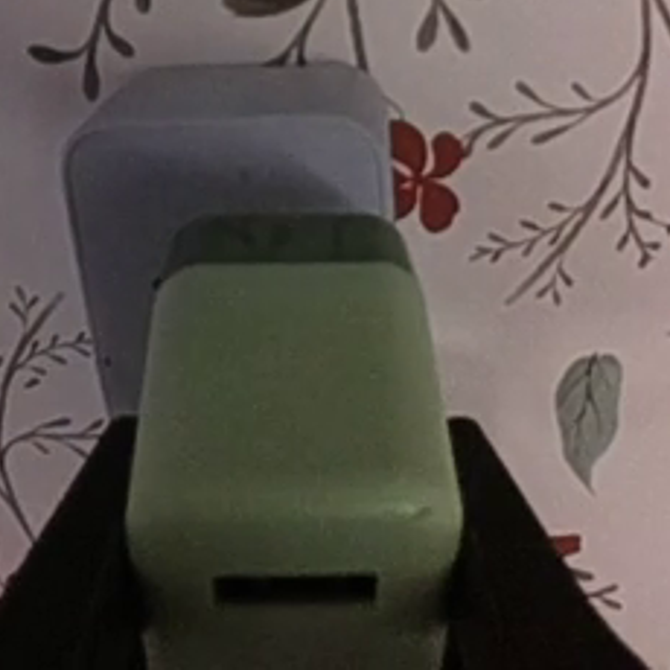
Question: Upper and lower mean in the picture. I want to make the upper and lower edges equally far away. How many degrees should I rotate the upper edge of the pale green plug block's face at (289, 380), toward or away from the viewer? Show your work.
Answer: Normal (right, down, forward): (-0.03, -0.77, -0.63)
Result: Turn it 48° toward the viewer

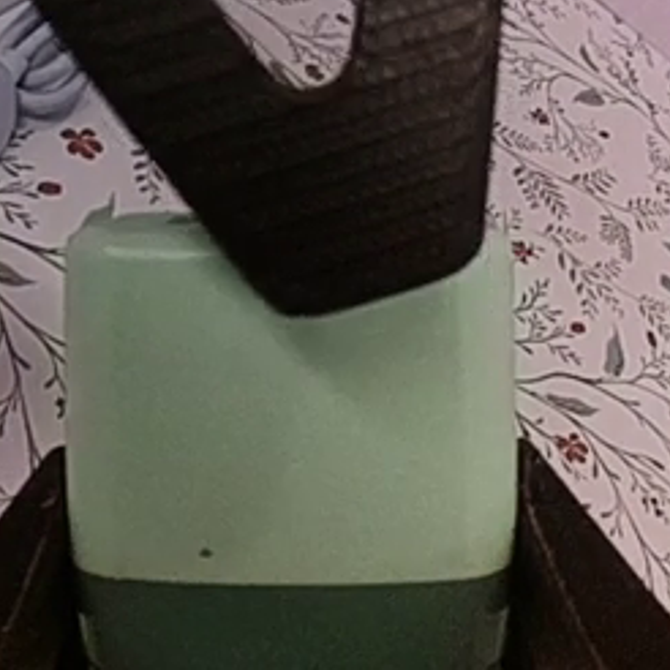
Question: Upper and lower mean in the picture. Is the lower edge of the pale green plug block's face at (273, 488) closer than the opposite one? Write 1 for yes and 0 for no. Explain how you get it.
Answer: Normal (right, down, forward): (0.02, 0.23, -0.97)
Result: 0

